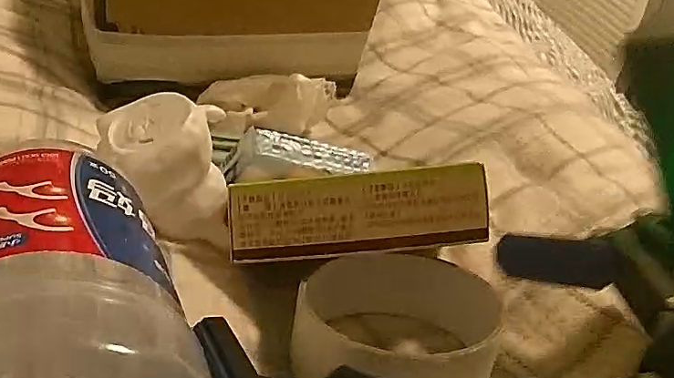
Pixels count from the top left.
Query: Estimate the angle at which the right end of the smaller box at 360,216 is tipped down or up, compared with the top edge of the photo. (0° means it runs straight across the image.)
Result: up by 6 degrees
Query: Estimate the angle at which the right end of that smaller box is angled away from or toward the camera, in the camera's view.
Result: away from the camera by 7 degrees
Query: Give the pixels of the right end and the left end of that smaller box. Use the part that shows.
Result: 488,201 and 229,228
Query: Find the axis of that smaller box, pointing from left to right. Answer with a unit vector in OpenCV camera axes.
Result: x=0.99, y=-0.10, z=0.08
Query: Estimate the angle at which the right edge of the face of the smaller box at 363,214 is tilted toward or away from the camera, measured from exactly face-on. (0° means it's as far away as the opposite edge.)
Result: away from the camera by 7 degrees
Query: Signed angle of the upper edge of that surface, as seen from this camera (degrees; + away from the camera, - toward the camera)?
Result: 2
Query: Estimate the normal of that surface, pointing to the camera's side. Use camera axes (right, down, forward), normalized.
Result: x=0.08, y=-0.08, z=-0.99
